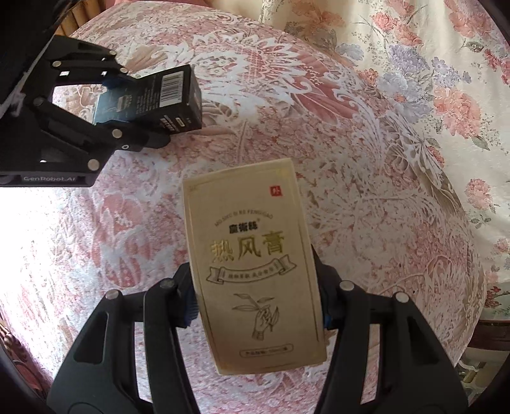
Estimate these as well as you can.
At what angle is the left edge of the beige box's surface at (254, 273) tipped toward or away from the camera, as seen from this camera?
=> Away by 1°.
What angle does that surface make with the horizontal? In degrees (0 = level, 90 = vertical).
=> 7°.
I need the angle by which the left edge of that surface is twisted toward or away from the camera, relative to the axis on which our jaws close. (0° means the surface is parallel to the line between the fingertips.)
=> 0°.
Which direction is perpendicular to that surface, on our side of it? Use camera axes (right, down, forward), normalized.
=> [-0.02, -0.18, -0.98]
